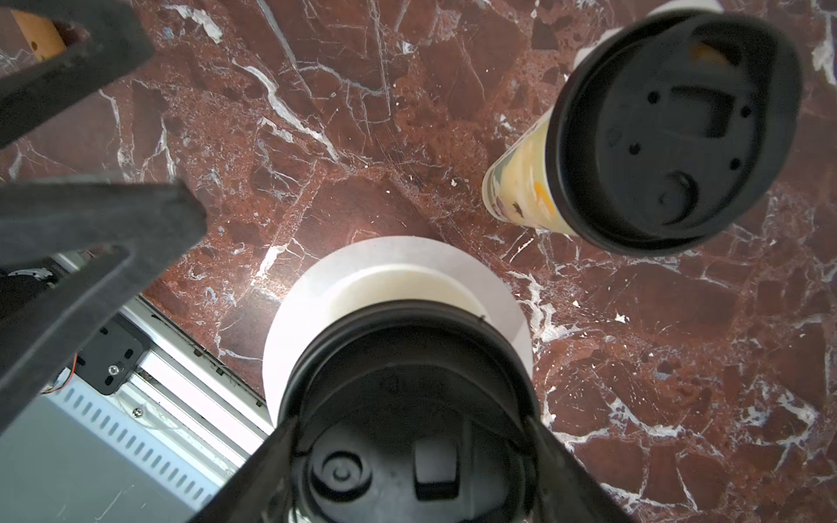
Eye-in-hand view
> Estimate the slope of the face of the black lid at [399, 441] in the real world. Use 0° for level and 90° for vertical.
5°
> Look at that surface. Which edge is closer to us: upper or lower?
upper
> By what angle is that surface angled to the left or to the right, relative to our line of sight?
0°
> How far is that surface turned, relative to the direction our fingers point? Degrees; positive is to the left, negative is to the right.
-2
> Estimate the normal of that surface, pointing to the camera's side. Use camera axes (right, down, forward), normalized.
(0.06, 0.20, -0.98)
